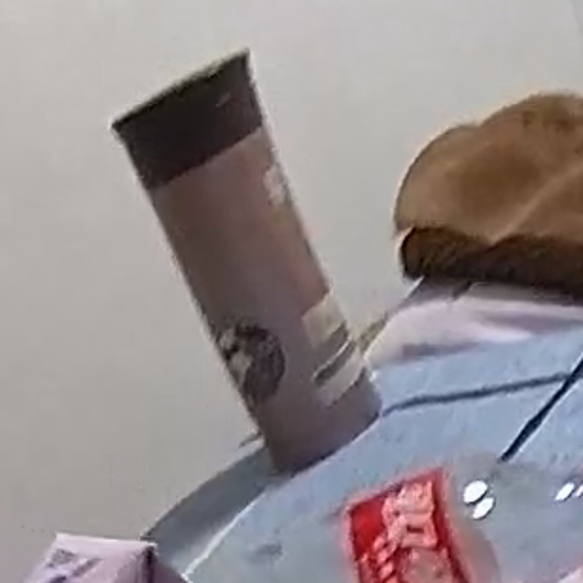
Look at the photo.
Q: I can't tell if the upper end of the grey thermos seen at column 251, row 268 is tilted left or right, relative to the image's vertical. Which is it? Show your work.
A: Ends: upper column 180, row 80; lower column 335, row 452
Result: left
